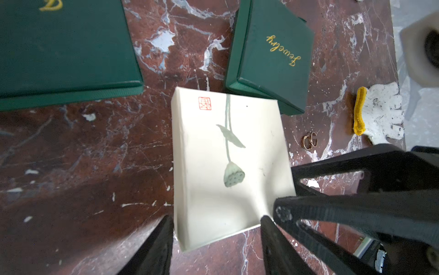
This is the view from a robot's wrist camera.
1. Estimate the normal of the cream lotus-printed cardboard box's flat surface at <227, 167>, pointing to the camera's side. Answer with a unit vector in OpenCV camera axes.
(0.43, -0.21, -0.88)
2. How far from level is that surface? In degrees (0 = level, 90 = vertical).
11 degrees.
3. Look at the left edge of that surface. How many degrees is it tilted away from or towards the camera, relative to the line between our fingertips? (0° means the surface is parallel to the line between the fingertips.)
Towards by 25 degrees.
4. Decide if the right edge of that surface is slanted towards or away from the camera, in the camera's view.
Away.
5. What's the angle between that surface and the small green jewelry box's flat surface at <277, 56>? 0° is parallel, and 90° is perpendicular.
12 degrees.
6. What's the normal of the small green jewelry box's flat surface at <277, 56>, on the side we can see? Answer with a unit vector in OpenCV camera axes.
(0.46, 0.00, -0.89)
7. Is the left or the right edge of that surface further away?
Right.
